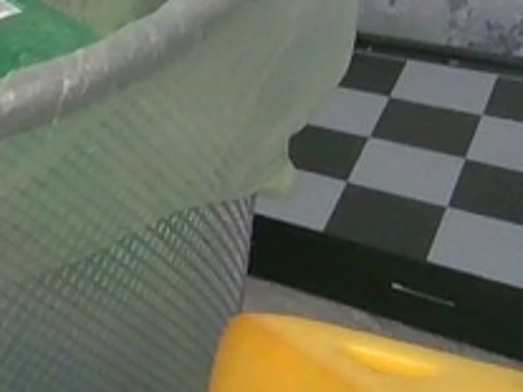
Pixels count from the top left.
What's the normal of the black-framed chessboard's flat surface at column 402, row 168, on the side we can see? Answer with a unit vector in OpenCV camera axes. (0.06, -0.77, -0.63)
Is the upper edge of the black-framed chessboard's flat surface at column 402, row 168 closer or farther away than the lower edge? Farther away
